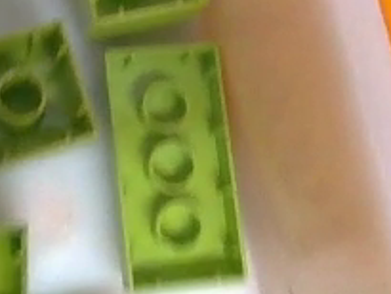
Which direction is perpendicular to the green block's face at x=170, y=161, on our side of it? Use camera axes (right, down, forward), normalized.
[0.24, -0.08, -0.97]
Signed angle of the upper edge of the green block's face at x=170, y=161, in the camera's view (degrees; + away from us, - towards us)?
3
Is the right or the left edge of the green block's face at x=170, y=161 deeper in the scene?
Right.
